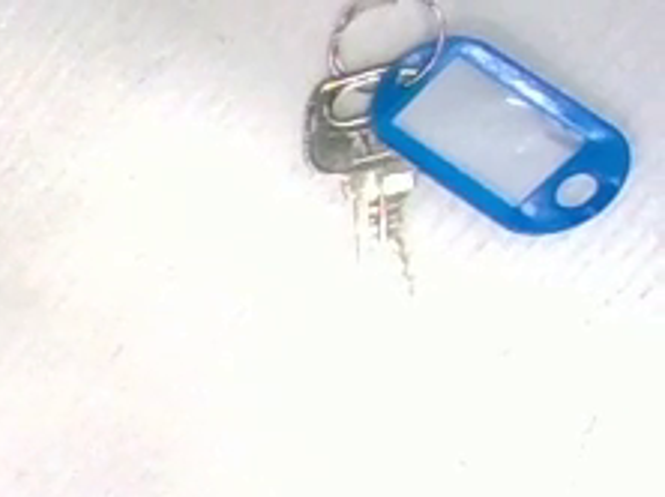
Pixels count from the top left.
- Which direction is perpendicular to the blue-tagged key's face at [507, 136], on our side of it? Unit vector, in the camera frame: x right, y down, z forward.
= (0.06, 0.00, -1.00)
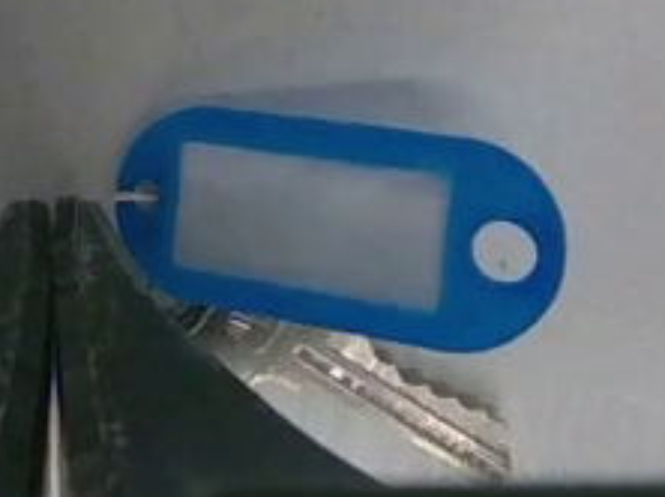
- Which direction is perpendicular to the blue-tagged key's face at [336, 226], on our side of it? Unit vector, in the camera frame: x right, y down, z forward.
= (0.14, 0.45, -0.88)
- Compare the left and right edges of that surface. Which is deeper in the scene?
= Right.
